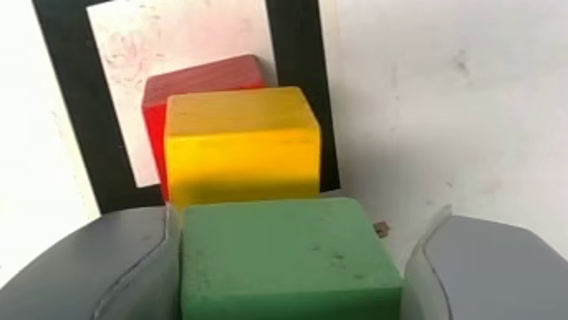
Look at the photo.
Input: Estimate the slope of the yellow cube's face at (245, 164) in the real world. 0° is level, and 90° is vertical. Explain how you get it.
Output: Normal (right, down, forward): x=0.10, y=0.32, z=-0.94
Up: x=0.13, y=0.36, z=-0.92
Result: 3 degrees
